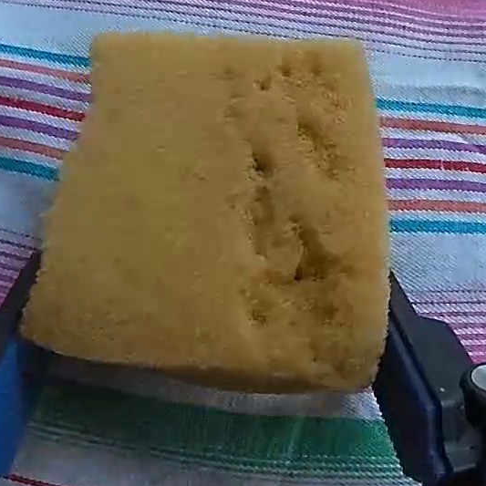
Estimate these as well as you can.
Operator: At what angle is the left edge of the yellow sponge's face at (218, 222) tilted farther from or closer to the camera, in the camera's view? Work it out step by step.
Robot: Normal (right, down, forward): (0.10, -0.25, -0.96)
Result: 3 degrees closer to the camera
